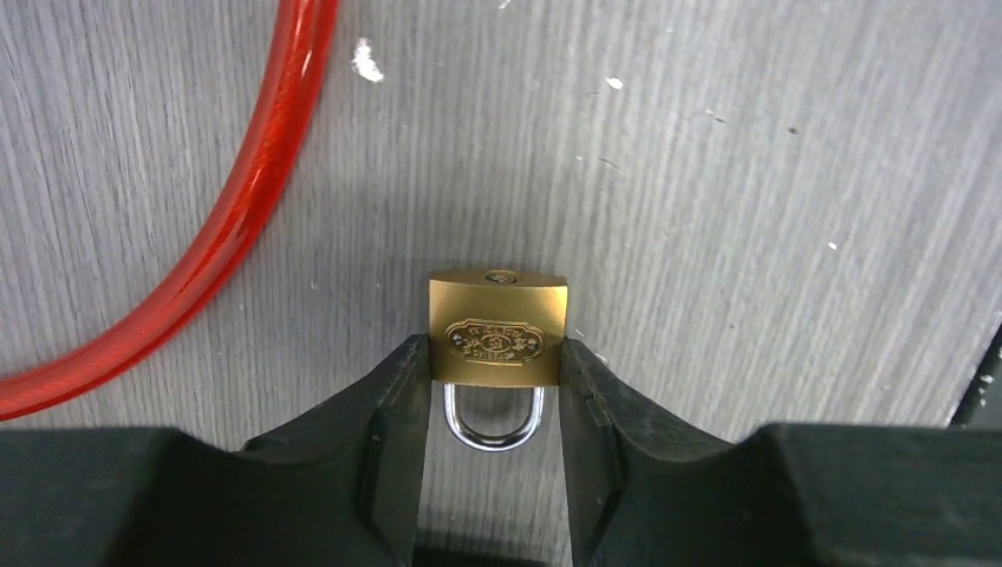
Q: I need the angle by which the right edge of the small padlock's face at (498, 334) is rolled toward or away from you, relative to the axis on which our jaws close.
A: Toward by 1°
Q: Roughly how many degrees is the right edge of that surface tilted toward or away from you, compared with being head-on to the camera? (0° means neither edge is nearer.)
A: Toward by 1°
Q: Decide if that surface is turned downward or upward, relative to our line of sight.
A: Down
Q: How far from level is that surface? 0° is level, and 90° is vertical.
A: 1°
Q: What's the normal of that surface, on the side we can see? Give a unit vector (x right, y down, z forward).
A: (-0.01, 0.32, -0.95)
